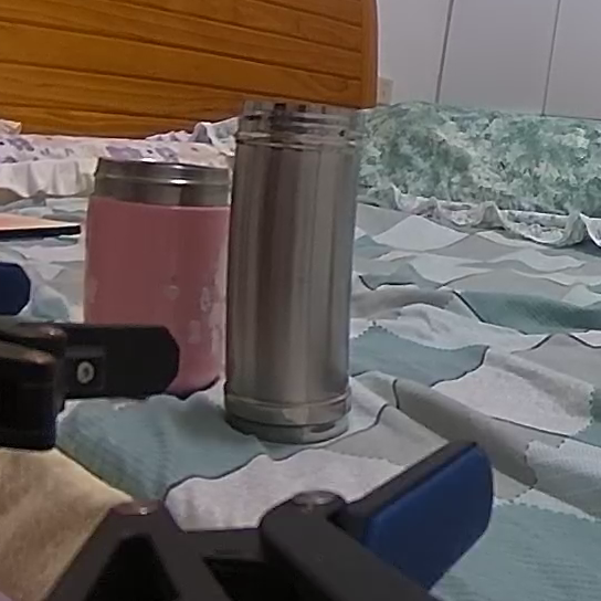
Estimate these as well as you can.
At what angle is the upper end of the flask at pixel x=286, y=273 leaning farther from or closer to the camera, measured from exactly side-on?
7° closer
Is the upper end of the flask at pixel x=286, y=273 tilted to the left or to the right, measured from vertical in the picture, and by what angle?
2° right
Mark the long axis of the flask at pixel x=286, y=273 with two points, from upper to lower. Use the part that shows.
x=299, y=103 and x=286, y=443
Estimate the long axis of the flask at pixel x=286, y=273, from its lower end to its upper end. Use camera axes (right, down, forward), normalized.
(0.03, -0.99, -0.15)
